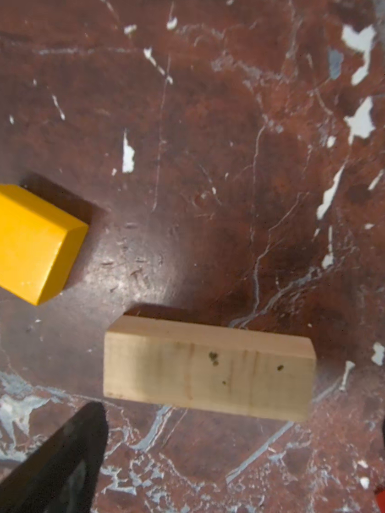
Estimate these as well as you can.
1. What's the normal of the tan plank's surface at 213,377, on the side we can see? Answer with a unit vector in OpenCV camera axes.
x=-0.20, y=0.21, z=-0.96
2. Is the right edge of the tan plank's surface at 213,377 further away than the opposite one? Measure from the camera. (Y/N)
N
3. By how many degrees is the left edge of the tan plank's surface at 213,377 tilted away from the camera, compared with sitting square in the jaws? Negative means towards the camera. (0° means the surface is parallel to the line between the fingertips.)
3
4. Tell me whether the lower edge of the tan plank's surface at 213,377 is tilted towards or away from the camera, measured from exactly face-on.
Away
